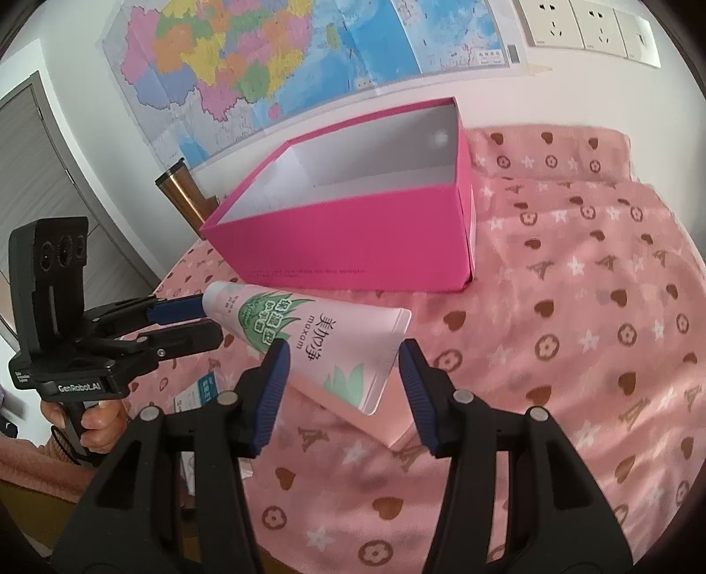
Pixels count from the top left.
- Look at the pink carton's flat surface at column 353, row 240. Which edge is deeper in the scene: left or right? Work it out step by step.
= Normal (right, down, forward): (-0.32, 0.78, -0.53)
Result: The left edge.
